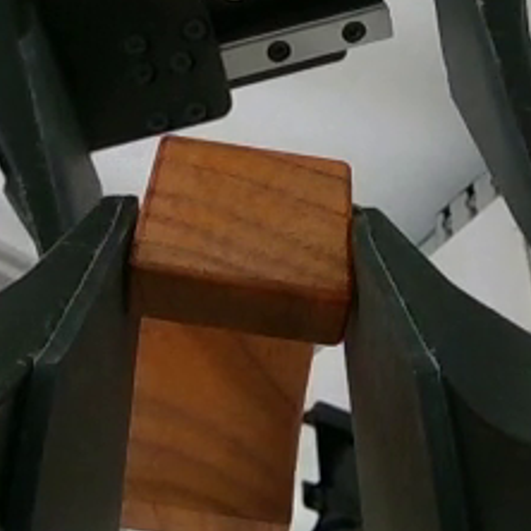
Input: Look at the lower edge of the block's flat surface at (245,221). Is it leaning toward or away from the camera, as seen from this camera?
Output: toward
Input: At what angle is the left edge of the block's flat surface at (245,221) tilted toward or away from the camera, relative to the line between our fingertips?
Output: 7° toward
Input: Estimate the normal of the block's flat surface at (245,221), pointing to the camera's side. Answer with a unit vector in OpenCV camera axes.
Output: (0.12, -0.65, -0.75)
